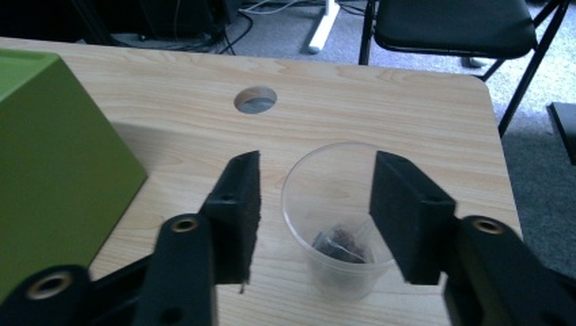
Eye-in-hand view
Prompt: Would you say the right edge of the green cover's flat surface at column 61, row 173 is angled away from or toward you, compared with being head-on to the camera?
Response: away

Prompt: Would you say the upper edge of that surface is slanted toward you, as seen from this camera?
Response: yes

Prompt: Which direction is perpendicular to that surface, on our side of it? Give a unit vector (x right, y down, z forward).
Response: x=0.97, y=0.14, z=-0.21

